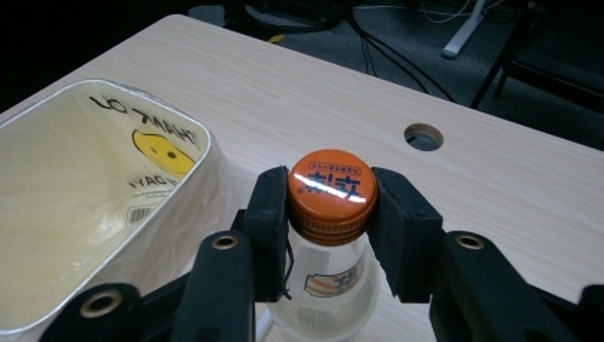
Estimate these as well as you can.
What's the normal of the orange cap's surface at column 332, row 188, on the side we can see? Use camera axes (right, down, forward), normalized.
[0.01, -0.67, -0.74]
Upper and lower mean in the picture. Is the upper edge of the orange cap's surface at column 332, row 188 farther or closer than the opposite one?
farther
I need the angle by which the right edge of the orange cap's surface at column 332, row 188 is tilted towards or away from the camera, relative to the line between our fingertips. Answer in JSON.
{"direction": "none", "degrees": 0}
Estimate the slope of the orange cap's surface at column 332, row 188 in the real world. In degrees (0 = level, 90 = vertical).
6 deg
